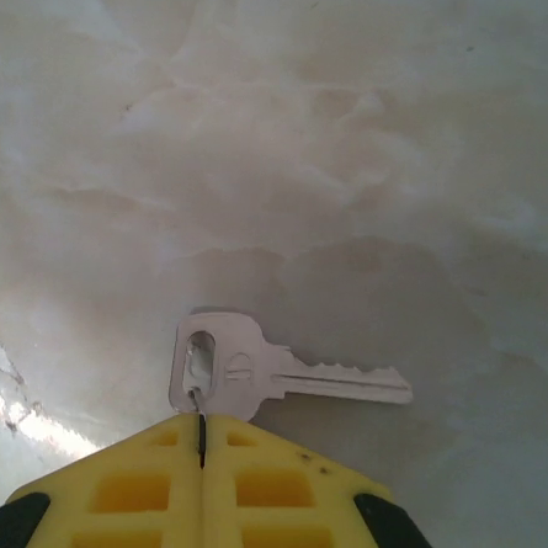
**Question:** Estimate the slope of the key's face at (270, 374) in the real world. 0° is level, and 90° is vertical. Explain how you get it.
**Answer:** Normal (right, down, forward): [0.09, -0.08, -0.99]
Up: [0.00, 0.02, -1.00]
Result: 8°

